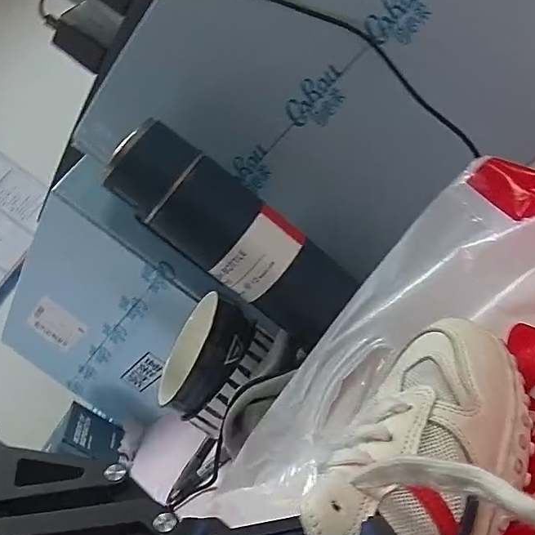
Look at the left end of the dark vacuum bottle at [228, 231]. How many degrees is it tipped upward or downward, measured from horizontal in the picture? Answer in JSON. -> {"direction": "up", "degrees": 39}
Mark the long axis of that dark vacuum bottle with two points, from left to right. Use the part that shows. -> [119, 146] and [335, 319]
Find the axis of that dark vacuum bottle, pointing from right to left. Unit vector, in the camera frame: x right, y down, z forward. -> x=-0.76, y=-0.62, z=-0.19
